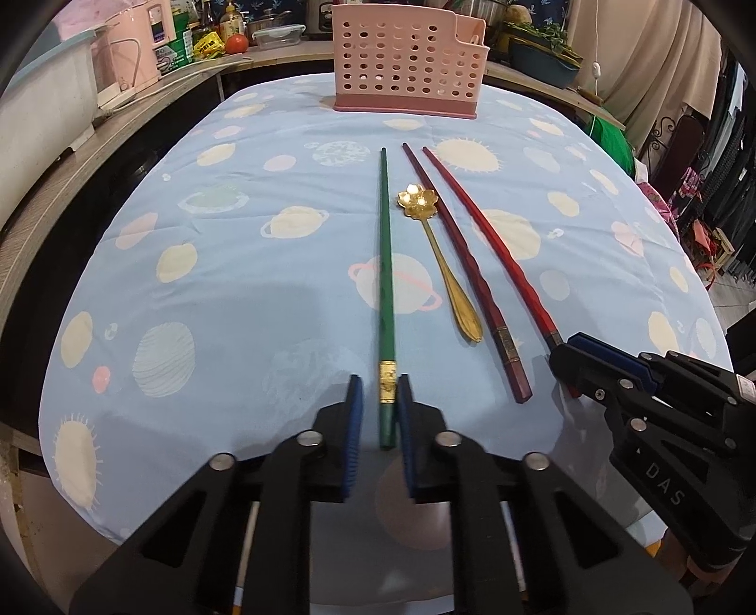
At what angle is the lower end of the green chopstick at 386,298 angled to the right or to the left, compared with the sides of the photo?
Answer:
Right by 1 deg.
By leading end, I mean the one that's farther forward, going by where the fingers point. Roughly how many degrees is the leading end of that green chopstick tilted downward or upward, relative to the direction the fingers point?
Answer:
Up by 43 deg.
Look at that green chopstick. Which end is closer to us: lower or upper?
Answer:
Lower.
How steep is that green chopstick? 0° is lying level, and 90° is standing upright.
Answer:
0 deg.
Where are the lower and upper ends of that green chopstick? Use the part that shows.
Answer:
387,449 and 383,148
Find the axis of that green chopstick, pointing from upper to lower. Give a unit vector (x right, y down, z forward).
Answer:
(0.00, 0.85, -0.53)
